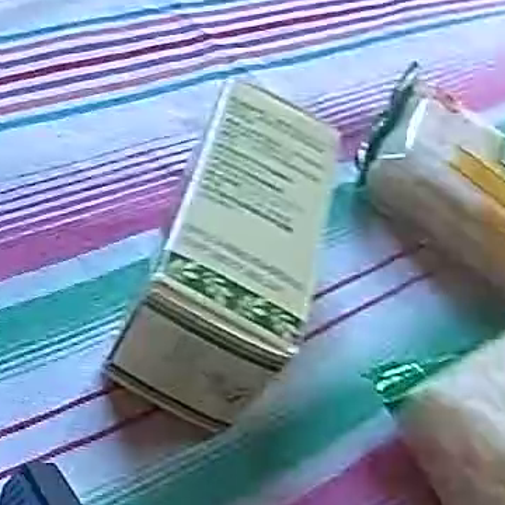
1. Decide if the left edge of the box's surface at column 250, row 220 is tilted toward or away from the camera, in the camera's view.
toward
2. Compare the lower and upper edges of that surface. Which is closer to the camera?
lower
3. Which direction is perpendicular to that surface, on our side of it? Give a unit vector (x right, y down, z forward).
[0.45, -0.60, -0.66]
